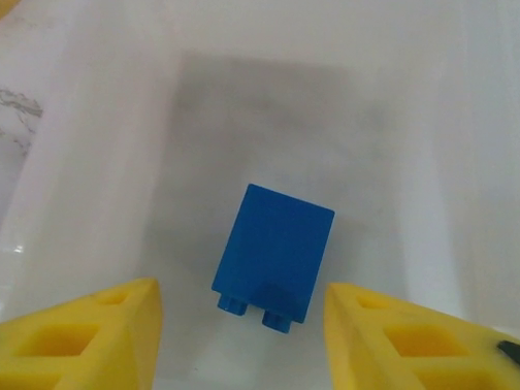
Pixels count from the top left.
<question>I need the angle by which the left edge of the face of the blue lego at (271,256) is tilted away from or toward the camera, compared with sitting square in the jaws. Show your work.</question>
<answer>Normal (right, down, forward): (-0.02, -0.27, -0.96)
Line between the fingertips: (1.00, 0.00, 0.04)
Result: 3 degrees away</answer>
